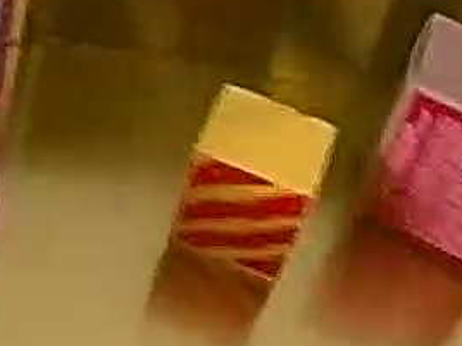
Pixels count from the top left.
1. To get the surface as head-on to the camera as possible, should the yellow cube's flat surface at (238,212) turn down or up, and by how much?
Turn it up by 45°
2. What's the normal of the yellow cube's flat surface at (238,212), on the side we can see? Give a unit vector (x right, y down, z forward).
(-0.22, 0.67, -0.71)
